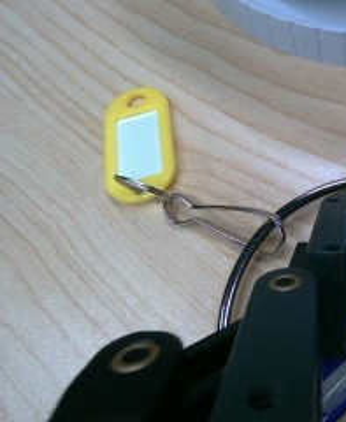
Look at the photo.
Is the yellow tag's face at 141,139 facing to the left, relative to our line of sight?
yes
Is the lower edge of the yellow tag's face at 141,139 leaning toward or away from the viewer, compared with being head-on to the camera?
toward
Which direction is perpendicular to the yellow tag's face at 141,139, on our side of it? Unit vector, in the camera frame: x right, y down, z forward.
[-0.41, -0.46, -0.79]
